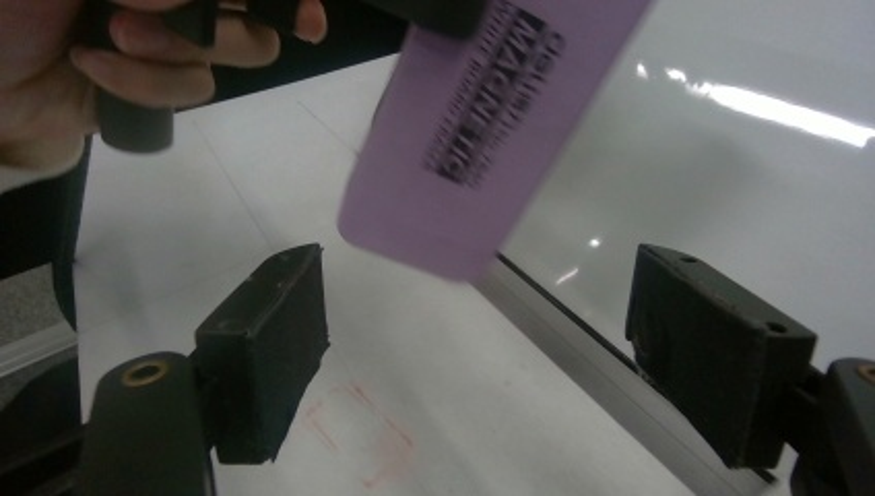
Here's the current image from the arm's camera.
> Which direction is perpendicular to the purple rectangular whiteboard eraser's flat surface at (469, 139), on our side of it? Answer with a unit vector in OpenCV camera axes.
x=-0.06, y=0.44, z=-0.90
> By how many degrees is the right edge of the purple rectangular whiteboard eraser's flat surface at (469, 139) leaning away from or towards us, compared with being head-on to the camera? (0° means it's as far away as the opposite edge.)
0 degrees
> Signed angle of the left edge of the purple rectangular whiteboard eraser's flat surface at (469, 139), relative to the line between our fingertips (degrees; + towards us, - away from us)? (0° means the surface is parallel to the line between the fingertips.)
-4
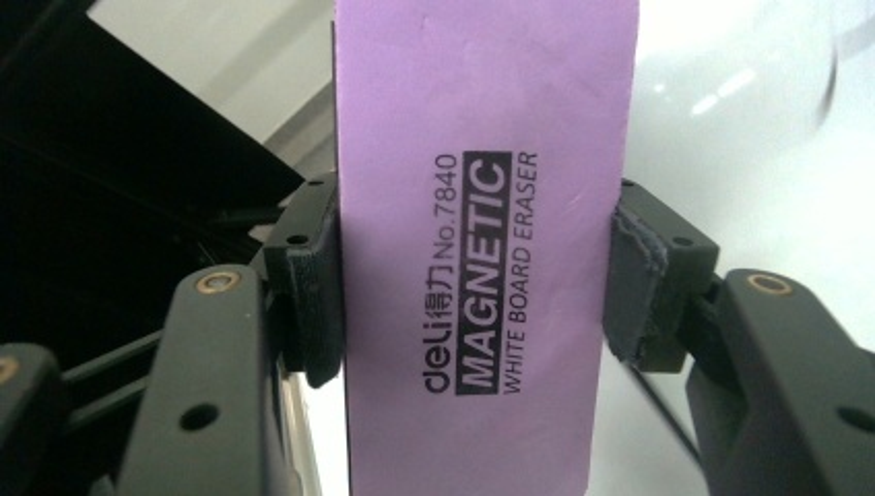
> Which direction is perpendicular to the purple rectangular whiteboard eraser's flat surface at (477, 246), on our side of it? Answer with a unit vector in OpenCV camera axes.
x=0.06, y=0.22, z=-0.97
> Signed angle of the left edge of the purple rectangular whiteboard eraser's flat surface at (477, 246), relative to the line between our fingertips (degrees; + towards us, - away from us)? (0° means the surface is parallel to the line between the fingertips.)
4
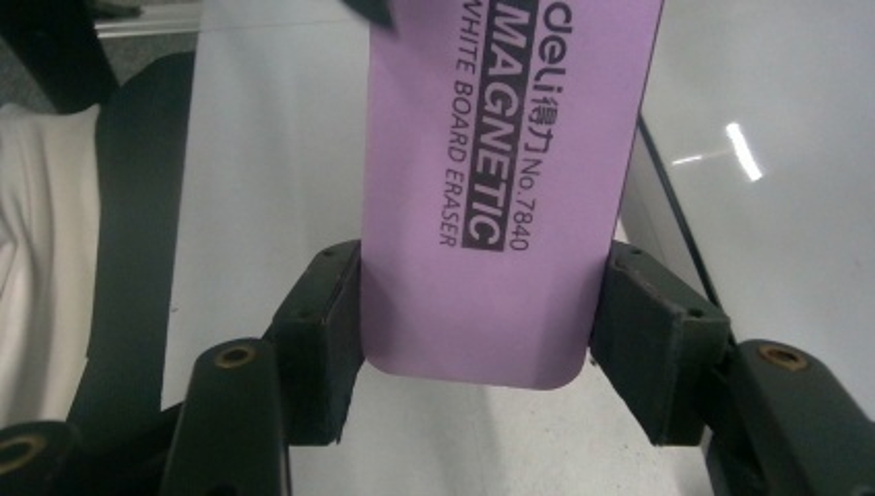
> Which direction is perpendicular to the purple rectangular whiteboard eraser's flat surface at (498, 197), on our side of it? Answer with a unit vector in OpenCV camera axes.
x=-0.05, y=0.29, z=-0.96
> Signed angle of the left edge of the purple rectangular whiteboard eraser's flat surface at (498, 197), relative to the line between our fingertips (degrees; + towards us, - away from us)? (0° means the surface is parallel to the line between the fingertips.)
-3
